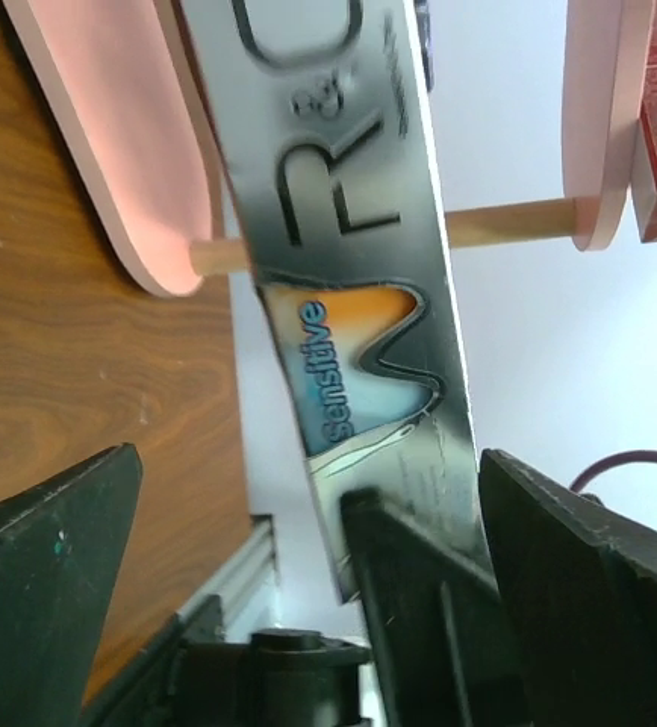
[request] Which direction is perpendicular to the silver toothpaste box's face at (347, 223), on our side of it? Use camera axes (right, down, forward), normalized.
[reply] x=-0.02, y=0.38, z=-0.92
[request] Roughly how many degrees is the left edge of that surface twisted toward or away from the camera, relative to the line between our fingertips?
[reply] Away from the camera by 1°
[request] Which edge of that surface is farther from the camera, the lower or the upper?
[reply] The lower edge
